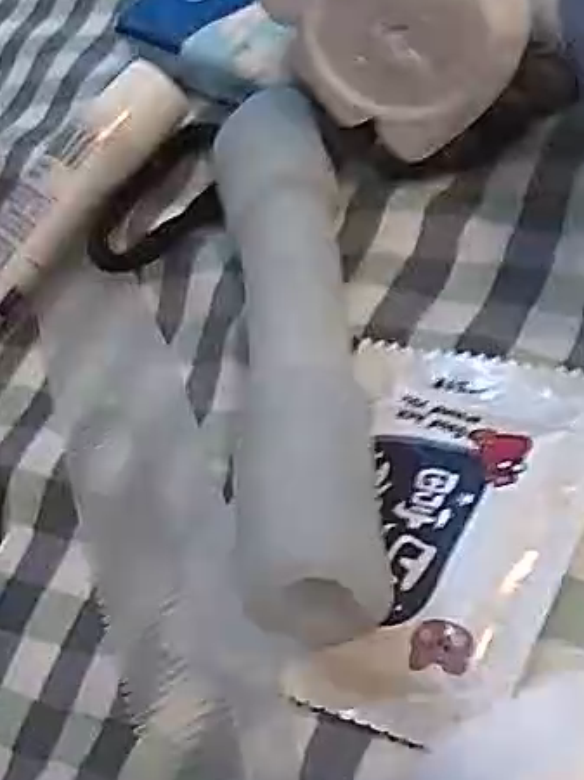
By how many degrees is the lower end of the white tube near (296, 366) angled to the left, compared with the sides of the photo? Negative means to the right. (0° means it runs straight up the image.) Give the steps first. Ends: lower (331, 644); upper (276, 87)
Result: -6
